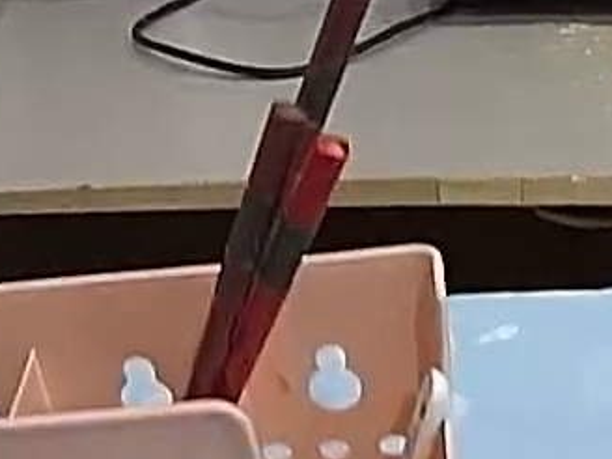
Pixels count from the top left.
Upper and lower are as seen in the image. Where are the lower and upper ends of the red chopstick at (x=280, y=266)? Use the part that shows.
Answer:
(x=227, y=398) and (x=333, y=134)
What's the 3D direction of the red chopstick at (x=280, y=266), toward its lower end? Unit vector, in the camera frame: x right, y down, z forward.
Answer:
x=-0.31, y=0.75, z=0.59
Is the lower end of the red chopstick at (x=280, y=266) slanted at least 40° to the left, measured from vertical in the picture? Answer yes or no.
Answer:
No.
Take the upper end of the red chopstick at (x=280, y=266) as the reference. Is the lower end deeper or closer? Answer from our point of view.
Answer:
Deeper.
